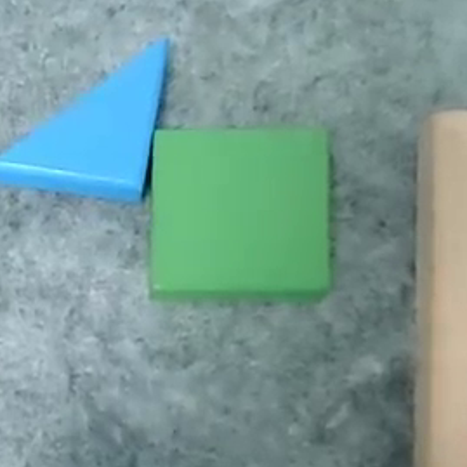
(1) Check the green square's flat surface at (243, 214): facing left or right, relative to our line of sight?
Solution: Right.
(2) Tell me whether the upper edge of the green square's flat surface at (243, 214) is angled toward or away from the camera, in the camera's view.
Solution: Away from the camera.
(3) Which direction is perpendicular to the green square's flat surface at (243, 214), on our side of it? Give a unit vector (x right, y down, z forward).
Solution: x=0.14, y=-0.28, z=-0.95
